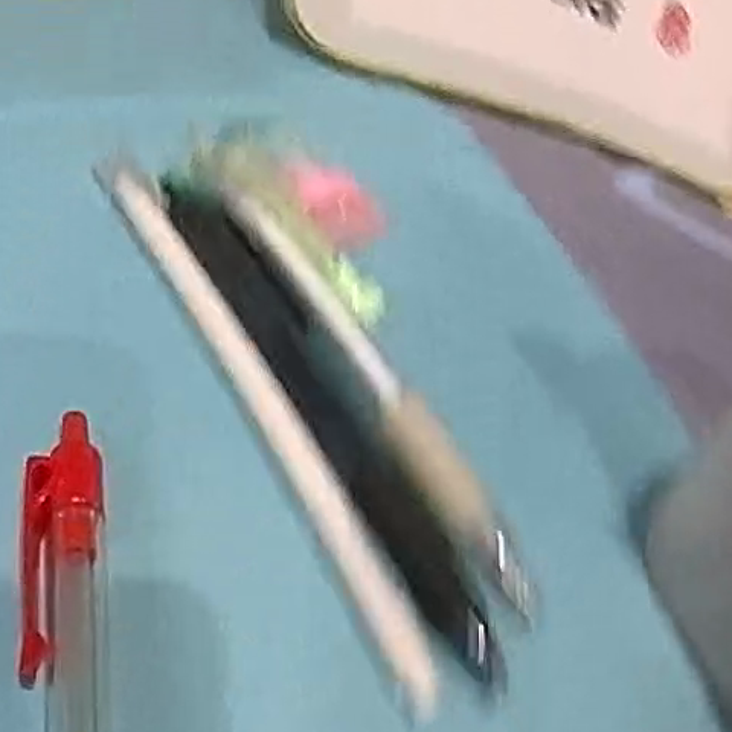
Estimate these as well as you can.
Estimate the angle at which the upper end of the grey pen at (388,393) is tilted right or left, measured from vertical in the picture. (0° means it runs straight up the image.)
35 deg left
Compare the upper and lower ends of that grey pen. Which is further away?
Upper
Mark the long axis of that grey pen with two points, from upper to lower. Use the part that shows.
(223,183) and (533,618)
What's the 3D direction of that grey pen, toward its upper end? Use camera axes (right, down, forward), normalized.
x=-0.52, y=-0.74, z=0.43
